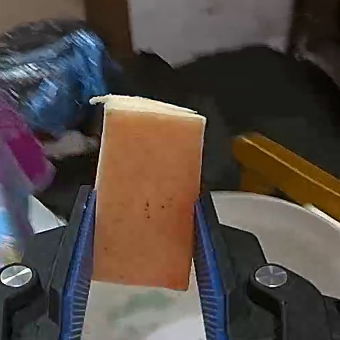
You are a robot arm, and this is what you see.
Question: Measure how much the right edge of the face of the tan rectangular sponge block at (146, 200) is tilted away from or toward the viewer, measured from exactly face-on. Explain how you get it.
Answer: Normal (right, down, forward): (0.10, 0.06, -0.99)
Result: 2° away from the viewer

